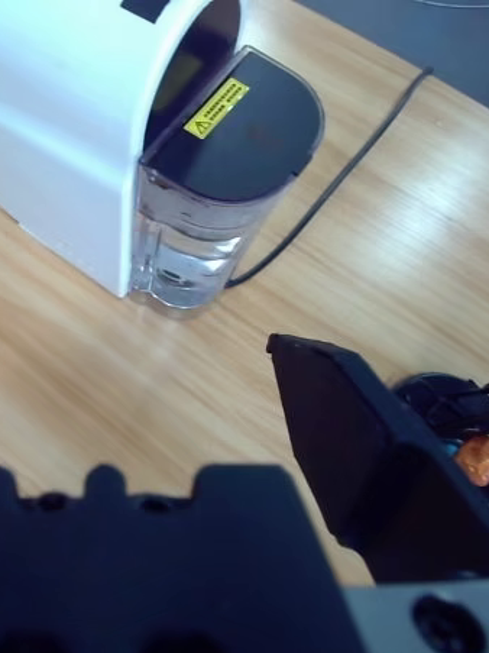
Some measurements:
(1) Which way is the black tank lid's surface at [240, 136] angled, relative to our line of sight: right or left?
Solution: Right.
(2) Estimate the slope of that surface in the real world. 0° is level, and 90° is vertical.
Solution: 1°.
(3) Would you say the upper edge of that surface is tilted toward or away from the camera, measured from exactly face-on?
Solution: Away.
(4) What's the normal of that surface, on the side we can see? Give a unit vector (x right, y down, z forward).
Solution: (0.28, -0.34, -0.90)
